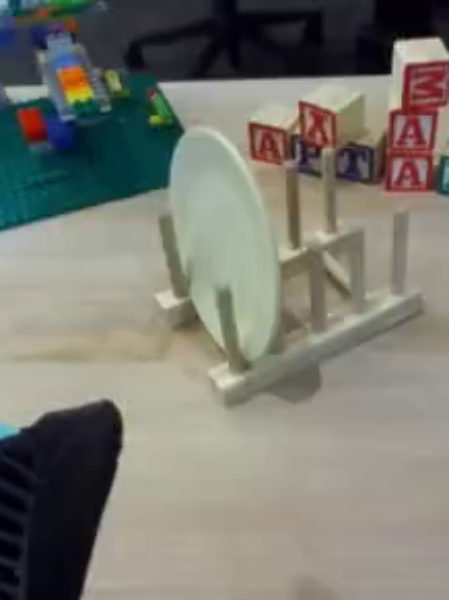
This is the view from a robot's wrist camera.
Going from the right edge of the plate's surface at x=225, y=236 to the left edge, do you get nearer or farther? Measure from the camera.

Farther.

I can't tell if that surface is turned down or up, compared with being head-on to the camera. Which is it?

Down.

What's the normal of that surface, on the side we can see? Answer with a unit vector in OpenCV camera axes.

[-0.87, 0.27, -0.41]

